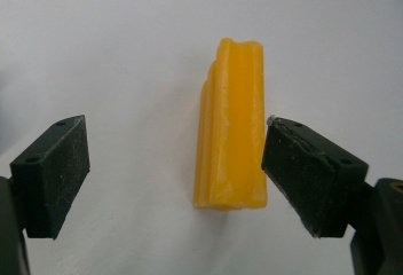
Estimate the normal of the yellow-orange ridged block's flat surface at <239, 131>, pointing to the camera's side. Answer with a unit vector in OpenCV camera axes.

[0.15, -0.33, -0.93]

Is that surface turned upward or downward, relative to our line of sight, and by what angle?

up by 22°

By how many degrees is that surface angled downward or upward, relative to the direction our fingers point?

up by 37°

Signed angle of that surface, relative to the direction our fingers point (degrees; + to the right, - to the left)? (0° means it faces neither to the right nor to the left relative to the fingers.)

-1

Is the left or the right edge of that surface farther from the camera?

right

